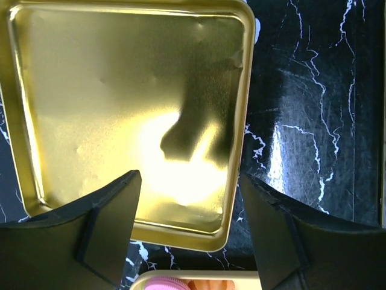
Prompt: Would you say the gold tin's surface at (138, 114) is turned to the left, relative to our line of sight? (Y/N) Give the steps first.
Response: Normal (right, down, forward): (-0.17, 0.29, -0.94)
Result: Y

